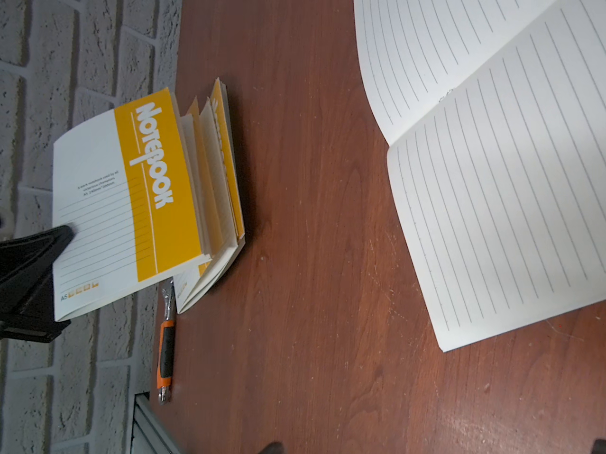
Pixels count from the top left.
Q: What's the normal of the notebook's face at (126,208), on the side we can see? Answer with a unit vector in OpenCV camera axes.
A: [-0.38, -0.37, -0.85]
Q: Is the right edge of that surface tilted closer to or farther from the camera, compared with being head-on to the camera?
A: Closer.
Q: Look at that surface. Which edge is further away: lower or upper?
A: Upper.
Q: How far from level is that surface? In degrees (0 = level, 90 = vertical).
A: 37°.
